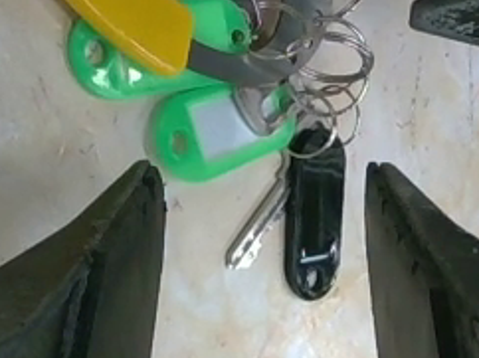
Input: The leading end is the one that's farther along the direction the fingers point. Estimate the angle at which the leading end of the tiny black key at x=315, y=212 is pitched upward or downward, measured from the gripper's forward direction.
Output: 36 degrees upward.
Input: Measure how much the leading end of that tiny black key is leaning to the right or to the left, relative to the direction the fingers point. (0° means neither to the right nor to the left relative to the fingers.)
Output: 6 degrees to the right.
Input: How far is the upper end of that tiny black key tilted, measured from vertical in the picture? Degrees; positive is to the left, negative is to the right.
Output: -5
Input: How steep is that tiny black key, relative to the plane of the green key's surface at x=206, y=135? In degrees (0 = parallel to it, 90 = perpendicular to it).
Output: 5 degrees.
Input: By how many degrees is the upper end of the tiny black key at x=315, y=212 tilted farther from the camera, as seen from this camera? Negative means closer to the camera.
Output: -5
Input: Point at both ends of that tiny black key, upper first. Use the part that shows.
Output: x=322, y=127 and x=308, y=299
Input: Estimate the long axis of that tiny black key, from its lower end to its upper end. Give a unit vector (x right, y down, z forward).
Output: x=0.09, y=-0.99, z=-0.05
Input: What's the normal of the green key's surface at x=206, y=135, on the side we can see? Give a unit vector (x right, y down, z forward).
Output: x=0.67, y=0.01, z=-0.74
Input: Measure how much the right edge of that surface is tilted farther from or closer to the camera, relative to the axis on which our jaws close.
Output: 45 degrees farther from the camera.
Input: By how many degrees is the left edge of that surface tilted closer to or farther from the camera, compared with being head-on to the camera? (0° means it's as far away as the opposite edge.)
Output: 40 degrees closer to the camera.
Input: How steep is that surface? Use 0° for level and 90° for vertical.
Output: 3 degrees.
